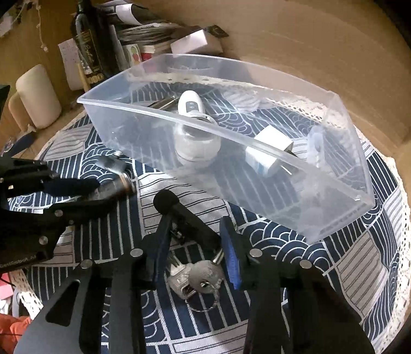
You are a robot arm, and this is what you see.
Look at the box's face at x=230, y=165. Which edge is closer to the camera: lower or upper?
Upper.

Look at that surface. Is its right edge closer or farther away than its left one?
Closer.

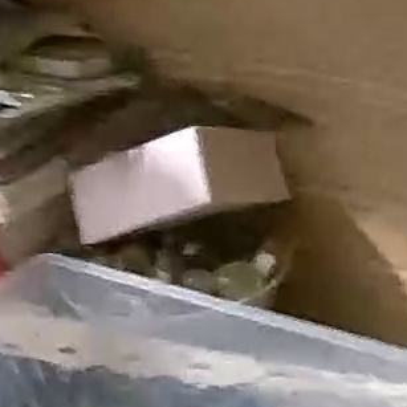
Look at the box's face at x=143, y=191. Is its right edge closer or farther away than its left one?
Closer.

